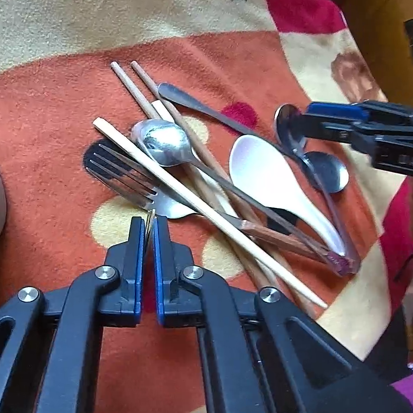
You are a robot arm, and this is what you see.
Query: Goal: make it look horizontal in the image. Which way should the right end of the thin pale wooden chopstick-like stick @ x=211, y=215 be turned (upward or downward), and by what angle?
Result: Turn it 39° up
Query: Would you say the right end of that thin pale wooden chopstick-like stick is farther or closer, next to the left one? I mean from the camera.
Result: Farther
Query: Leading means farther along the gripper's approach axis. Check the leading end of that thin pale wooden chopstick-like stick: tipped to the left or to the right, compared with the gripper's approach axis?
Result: Left
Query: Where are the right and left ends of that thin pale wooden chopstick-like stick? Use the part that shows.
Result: x=326, y=308 and x=94, y=119
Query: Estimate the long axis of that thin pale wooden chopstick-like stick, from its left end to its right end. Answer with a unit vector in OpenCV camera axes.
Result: (0.77, 0.63, 0.08)
